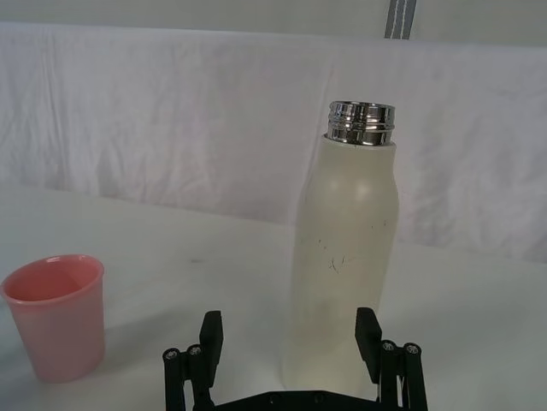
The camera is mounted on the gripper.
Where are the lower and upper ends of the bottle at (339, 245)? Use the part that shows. (309, 395) and (366, 102)
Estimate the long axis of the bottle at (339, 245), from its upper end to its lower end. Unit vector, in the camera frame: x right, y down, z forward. (-0.12, 0.95, 0.28)
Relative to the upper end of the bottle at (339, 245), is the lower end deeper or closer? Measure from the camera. Deeper.
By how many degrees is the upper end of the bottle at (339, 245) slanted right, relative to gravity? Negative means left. 2
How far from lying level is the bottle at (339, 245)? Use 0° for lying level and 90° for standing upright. 85 deg.
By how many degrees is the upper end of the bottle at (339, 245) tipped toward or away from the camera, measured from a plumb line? Away by 5 deg.
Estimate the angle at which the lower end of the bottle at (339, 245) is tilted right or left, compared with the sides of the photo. Left by 11 deg.
